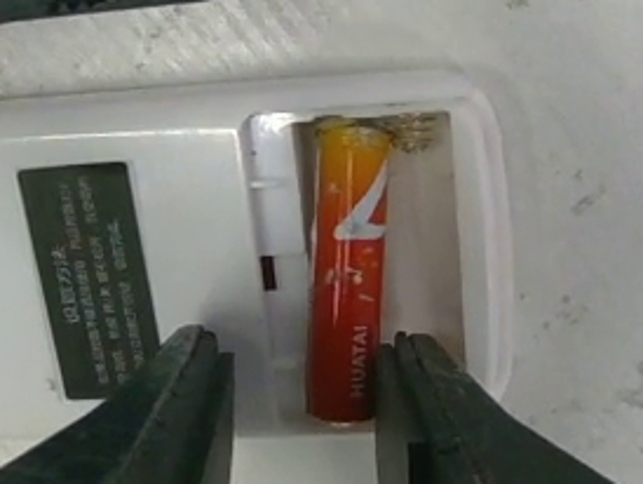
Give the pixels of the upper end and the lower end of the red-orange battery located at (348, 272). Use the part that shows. (361, 122) and (335, 423)
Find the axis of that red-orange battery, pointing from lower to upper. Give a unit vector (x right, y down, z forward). [0.07, -0.96, -0.27]
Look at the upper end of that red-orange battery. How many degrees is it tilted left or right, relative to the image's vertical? 5 degrees right
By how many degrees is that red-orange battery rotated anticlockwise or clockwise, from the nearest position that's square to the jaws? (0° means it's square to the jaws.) 5 degrees clockwise
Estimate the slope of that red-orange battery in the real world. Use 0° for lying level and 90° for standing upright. 3 degrees
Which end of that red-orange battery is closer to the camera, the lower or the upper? upper
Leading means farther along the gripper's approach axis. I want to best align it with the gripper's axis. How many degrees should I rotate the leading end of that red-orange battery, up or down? turn it 55 degrees down
